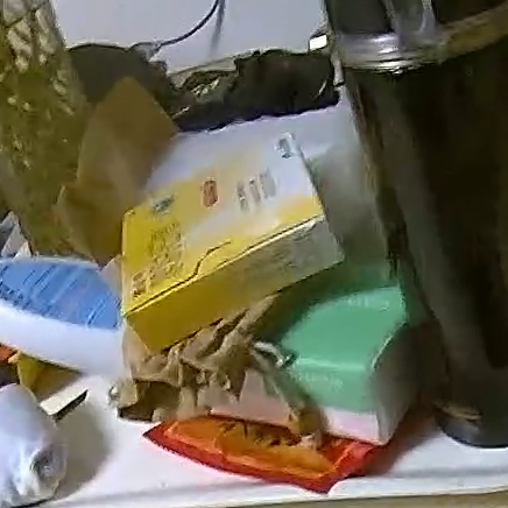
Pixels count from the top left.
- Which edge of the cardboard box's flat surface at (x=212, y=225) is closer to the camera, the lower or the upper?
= Lower.
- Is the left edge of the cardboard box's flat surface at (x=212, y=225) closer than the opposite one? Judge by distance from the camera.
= No.
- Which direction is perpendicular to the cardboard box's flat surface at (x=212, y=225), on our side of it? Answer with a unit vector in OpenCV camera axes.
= x=-0.42, y=-0.76, z=-0.49
